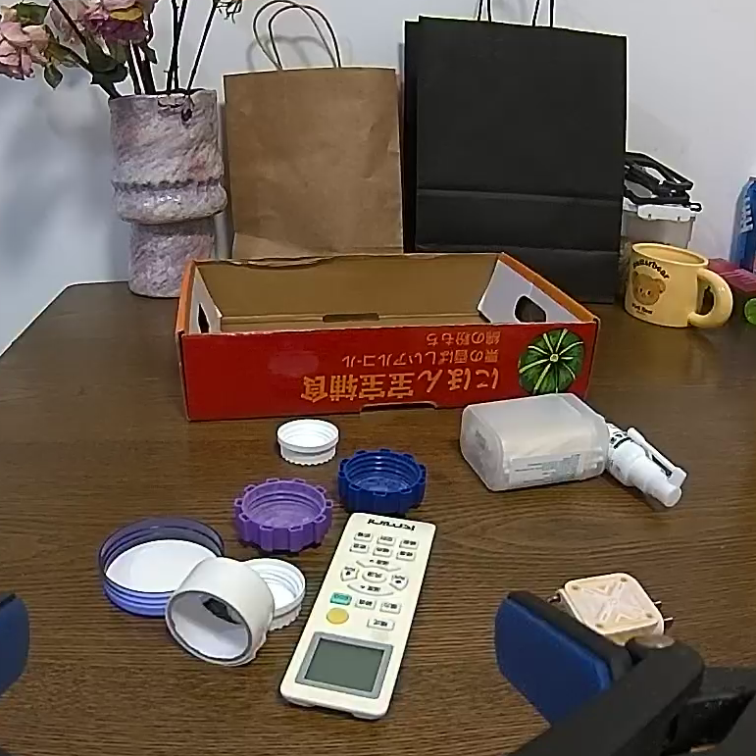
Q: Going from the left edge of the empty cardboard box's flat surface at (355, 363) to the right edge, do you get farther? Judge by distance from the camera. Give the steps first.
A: Normal (right, down, forward): [0.20, 0.44, -0.88]
Result: Yes
